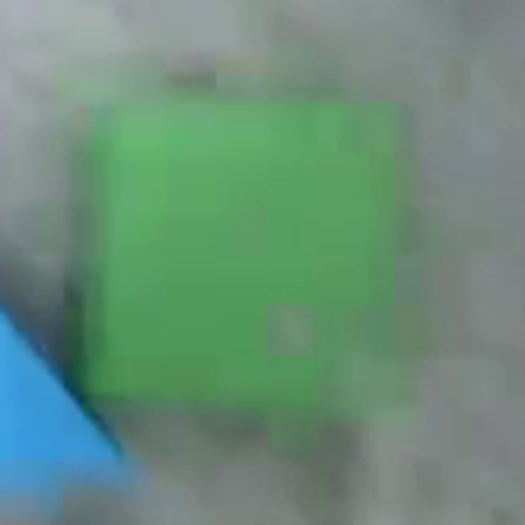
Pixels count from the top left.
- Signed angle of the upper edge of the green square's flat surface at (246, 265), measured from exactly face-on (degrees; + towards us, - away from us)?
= -1
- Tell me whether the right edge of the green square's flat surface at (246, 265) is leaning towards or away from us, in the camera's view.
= away
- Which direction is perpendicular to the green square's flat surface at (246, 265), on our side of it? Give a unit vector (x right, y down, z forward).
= [0.32, -0.01, -0.95]
